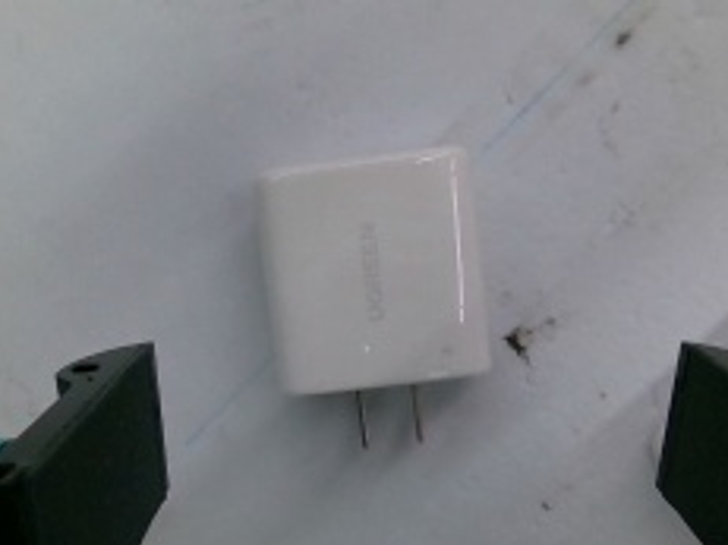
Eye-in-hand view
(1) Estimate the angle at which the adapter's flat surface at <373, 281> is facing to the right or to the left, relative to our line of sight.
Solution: 1 degree to the left.
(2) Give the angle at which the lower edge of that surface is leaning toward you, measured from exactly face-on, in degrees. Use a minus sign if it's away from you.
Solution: 2
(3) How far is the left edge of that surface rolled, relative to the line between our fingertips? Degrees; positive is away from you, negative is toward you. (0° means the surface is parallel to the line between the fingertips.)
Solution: 2
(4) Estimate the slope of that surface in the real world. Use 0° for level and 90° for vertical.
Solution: 1 degree.
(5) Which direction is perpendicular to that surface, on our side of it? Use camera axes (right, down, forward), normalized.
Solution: (-0.03, -0.05, -1.00)
